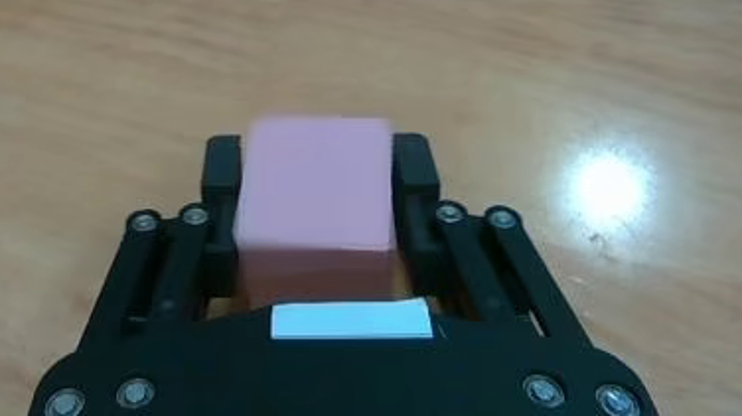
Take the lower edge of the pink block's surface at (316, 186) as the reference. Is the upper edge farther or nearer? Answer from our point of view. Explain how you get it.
Normal (right, down, forward): x=0.04, y=-0.62, z=-0.78
Result: Farther
